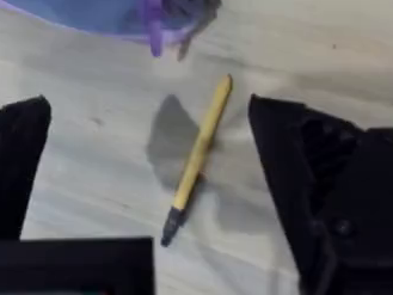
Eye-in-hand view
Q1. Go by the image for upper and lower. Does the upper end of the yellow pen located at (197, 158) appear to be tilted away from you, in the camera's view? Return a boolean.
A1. False

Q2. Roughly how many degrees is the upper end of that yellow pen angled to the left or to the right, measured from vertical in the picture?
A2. To the right by 21 degrees.

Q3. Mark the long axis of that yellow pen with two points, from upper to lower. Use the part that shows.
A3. (229, 75) and (163, 245)

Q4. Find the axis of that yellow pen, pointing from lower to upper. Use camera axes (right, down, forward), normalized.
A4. x=0.36, y=-0.92, z=-0.14

